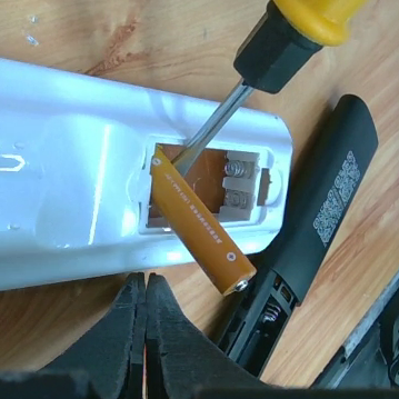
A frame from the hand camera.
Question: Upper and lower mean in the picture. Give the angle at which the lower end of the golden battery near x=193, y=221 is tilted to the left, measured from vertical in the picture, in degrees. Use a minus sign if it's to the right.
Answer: -35

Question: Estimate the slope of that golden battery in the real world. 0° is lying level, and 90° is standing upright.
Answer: 51 degrees

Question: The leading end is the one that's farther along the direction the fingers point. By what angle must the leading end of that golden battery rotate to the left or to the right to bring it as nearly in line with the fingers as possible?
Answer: turn it 30 degrees right

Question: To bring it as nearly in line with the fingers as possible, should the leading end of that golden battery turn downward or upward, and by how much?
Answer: turn it 10 degrees down

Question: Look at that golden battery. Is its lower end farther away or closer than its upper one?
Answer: closer

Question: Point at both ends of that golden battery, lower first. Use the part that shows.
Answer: x=241, y=288 and x=147, y=155

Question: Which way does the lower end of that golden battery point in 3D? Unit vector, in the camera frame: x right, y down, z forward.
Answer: [0.54, 0.74, -0.40]

